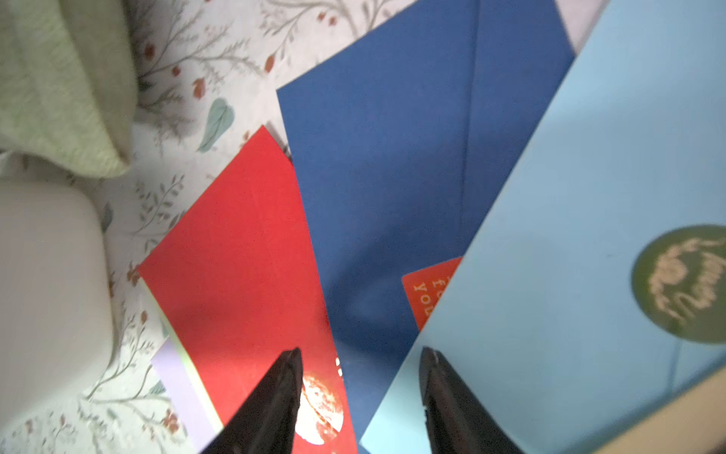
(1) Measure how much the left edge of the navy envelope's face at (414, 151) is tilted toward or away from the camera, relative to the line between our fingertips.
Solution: 22 degrees away from the camera
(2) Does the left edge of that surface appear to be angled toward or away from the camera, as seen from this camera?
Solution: away from the camera
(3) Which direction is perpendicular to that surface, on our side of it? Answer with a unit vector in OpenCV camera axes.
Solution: (-0.36, 0.05, -0.93)
